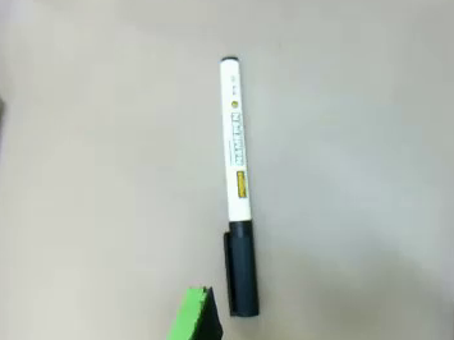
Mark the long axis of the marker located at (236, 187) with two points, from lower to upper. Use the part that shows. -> (245, 316) and (232, 57)
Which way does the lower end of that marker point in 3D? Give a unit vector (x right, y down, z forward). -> (0.04, 0.98, -0.18)
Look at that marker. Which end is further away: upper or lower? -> Upper
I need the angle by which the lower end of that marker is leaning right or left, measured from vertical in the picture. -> Right by 3°
